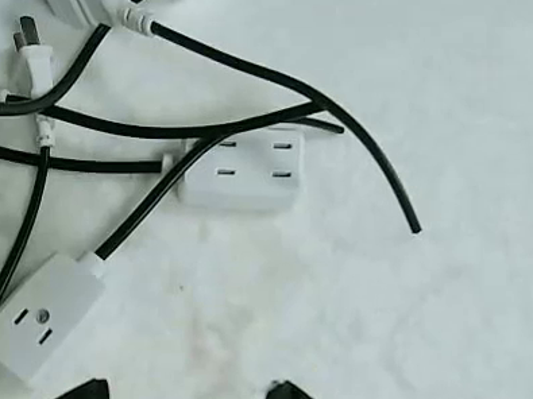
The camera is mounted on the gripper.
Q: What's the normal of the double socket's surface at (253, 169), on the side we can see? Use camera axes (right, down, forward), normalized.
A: x=0.15, y=-0.30, z=-0.94
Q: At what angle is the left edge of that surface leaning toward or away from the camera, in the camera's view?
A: 8 deg toward
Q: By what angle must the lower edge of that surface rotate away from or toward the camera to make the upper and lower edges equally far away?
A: turn it 21 deg away from the camera
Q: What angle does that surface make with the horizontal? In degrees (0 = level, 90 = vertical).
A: 4 deg
